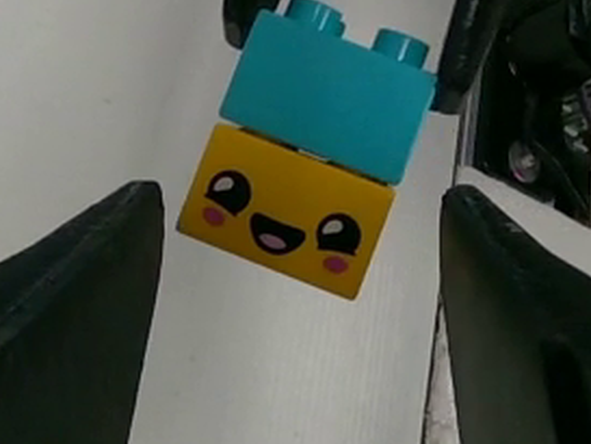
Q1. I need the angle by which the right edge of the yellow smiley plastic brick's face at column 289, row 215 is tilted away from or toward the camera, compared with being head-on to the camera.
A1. toward the camera by 6 degrees

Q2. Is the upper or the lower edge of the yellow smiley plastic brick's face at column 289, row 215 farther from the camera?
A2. the lower edge

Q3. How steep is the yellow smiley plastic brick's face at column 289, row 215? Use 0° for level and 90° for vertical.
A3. 44 degrees

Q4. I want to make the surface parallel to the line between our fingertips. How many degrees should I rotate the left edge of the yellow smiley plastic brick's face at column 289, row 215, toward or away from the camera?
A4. turn it toward the camera by 3 degrees

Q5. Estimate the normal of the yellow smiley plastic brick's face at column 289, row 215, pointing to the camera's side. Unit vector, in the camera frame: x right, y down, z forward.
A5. [-0.09, 0.16, -0.98]

